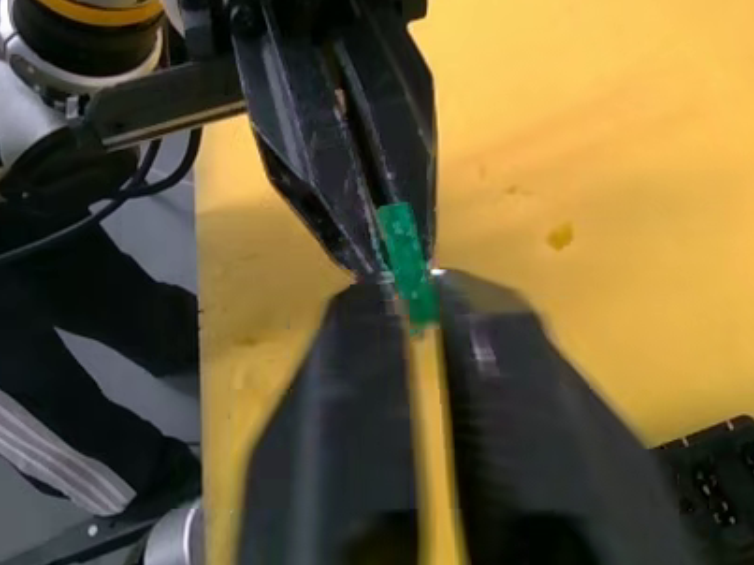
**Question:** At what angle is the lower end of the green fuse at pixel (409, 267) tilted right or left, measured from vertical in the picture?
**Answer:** 16° right

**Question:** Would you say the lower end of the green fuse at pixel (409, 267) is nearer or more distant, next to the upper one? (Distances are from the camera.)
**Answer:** Nearer

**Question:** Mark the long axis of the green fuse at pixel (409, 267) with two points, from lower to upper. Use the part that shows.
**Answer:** (428, 331) and (391, 204)

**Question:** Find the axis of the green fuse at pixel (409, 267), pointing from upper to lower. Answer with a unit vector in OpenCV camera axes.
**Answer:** [0.19, 0.77, -0.61]

